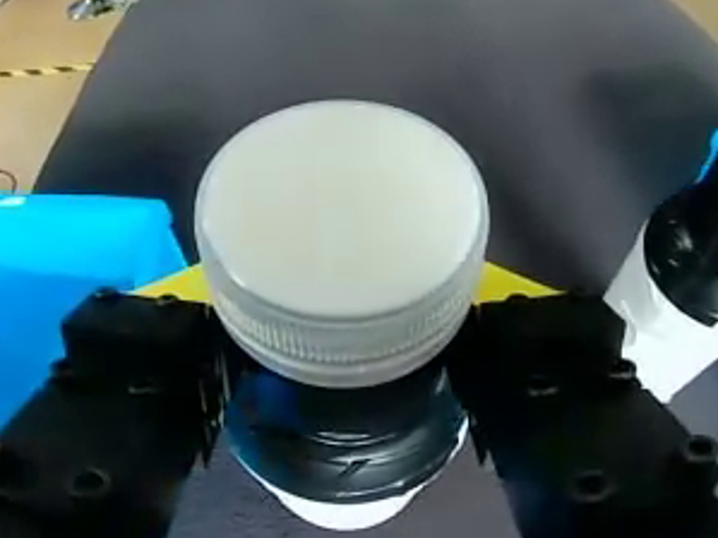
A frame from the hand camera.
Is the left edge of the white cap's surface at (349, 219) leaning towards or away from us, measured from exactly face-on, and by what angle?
Towards by 3°.

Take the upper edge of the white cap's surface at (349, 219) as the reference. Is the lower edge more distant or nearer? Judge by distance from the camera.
Nearer.

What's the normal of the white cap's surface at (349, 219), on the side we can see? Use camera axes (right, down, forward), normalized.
(0.06, -0.35, -0.93)

